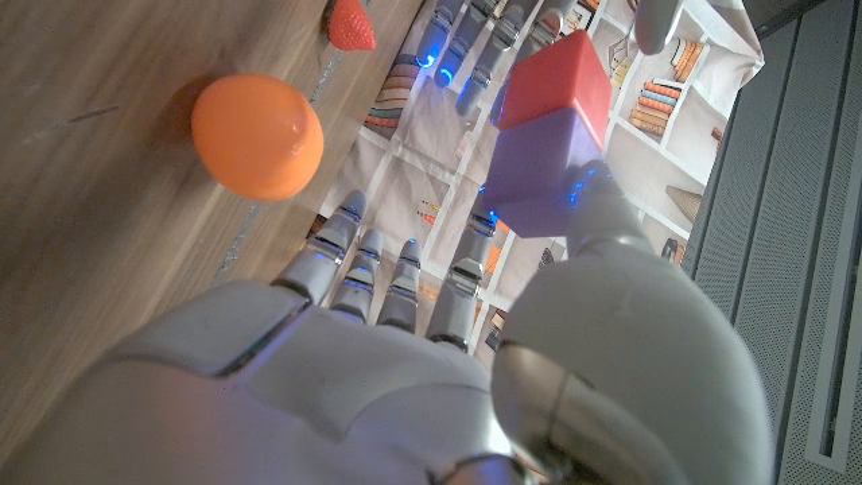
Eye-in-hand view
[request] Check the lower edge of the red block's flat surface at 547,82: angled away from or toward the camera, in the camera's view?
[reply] toward the camera
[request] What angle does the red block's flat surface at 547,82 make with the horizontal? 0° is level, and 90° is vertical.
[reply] 32 deg
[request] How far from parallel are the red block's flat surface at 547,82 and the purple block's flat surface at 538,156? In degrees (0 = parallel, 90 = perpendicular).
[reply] 1 deg
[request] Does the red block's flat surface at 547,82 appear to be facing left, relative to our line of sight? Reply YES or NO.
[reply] YES
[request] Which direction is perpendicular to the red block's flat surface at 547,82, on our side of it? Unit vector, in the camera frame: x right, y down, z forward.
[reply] [-0.65, -0.42, -0.63]
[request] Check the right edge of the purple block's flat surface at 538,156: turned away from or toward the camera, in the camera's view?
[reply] toward the camera
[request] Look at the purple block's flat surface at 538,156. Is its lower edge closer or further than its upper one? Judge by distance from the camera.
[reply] closer
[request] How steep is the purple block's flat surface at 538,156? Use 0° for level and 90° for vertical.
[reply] 32 deg
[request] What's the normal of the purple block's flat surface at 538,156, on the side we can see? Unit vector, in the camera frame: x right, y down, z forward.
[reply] [-0.66, -0.40, -0.63]
